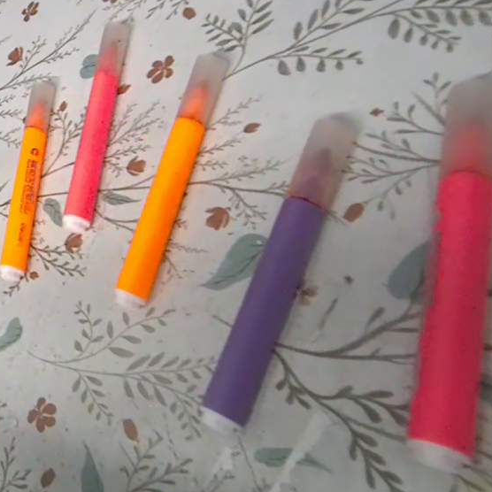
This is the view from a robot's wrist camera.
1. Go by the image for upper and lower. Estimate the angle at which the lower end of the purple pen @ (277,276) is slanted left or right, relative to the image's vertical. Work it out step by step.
Ends: lower (216,431); upper (340,114)
Result: 21 deg left
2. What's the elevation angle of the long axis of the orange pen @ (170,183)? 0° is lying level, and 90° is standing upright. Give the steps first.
Ends: upper (214,52); lower (128,306)
Axis, lower to upper (right, down, forward): (0.28, -0.91, 0.30)
Up: (-0.34, -0.38, -0.86)
Result: 0 deg
